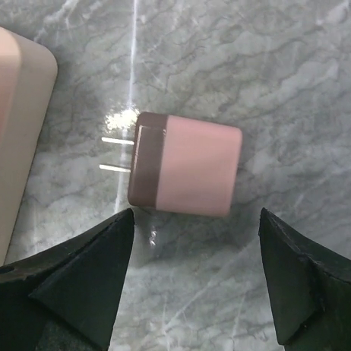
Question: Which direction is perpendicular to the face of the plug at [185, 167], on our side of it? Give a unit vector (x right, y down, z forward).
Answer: x=-0.06, y=0.14, z=-0.99

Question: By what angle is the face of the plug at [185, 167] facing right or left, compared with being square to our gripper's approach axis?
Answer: 4° right

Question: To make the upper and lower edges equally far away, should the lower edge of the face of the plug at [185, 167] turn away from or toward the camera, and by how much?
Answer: turn it 7° toward the camera

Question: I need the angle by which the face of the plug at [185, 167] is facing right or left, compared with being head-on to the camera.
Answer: 1° left

